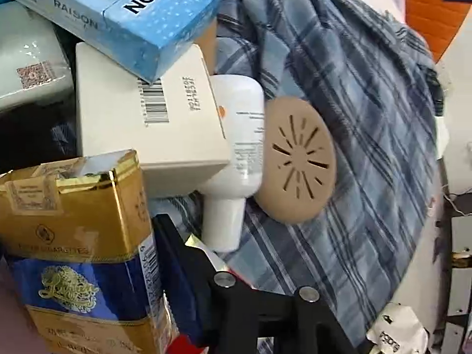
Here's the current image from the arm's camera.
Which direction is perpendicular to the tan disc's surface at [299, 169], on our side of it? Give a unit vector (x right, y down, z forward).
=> (0.44, -0.17, -0.88)
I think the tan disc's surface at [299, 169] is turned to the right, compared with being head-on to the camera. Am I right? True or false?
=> True.
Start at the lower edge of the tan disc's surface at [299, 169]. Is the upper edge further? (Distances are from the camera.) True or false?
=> True.
